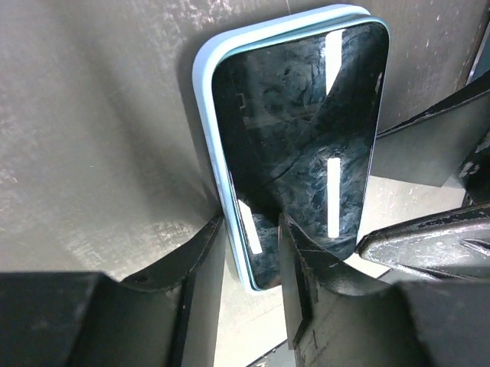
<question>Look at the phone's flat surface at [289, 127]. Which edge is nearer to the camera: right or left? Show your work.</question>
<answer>Normal (right, down, forward): x=0.29, y=0.57, z=-0.77
Result: the left edge</answer>
